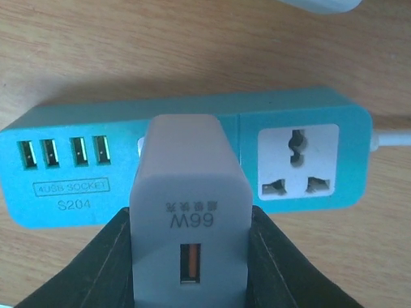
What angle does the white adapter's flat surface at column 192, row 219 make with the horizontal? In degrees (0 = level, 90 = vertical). 4°
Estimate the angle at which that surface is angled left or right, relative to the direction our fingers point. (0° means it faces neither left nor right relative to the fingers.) right by 4°
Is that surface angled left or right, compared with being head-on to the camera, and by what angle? right by 4°
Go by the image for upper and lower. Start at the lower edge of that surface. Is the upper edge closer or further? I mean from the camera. closer
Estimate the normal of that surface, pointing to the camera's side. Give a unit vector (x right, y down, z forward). (0.10, 0.36, -0.93)
